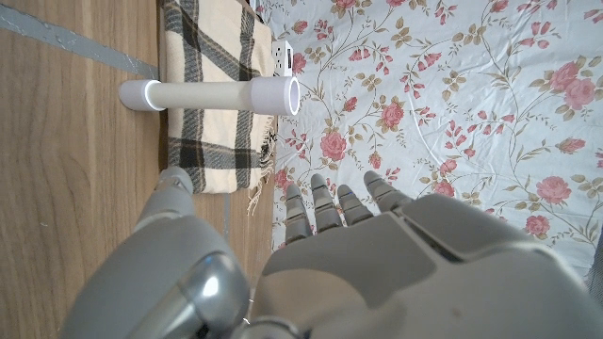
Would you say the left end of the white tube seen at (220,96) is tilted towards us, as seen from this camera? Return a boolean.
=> false
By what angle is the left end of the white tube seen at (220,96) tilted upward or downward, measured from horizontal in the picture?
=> 0°
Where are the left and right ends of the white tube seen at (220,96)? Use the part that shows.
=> (120,96) and (299,95)
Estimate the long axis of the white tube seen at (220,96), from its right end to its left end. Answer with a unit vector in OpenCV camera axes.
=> (-0.95, -0.10, 0.31)
